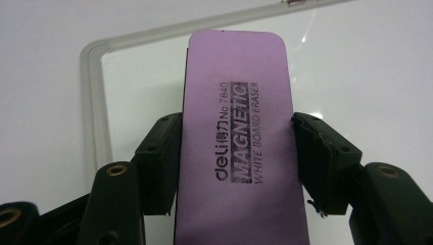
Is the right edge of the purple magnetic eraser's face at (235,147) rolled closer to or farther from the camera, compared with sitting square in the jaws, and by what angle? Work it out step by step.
Normal (right, down, forward): (0.04, -0.37, -0.93)
Line between the fingertips: (1.00, 0.01, 0.00)
Result: farther from the camera by 2°
